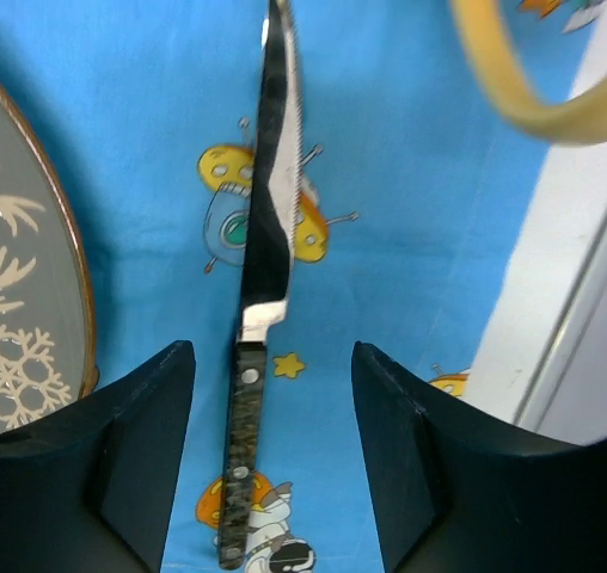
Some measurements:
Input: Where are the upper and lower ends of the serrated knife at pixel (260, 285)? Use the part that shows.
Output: (293, 1) and (228, 570)
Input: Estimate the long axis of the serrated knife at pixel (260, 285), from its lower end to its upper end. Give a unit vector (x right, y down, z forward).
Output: x=0.14, y=-0.92, z=-0.37
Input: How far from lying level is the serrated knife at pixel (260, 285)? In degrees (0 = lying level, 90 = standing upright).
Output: 1°.
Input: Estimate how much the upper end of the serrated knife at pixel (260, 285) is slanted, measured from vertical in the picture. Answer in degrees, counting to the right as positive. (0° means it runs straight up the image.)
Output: 7
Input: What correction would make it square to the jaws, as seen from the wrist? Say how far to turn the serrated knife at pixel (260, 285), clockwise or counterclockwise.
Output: Turn it 8° counterclockwise.
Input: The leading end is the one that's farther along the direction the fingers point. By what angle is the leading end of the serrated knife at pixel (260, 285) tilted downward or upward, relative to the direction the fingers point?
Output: 63° upward.
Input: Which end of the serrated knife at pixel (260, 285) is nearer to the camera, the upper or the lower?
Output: The upper end.
